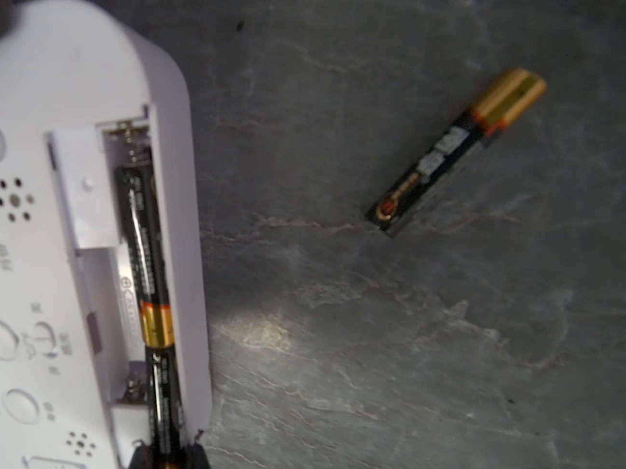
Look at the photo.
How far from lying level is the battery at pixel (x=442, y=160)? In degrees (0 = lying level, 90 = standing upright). 2°.
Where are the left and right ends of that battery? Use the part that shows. (x=374, y=225) and (x=533, y=73)
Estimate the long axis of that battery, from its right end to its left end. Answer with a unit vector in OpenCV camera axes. x=-0.69, y=0.73, z=0.04
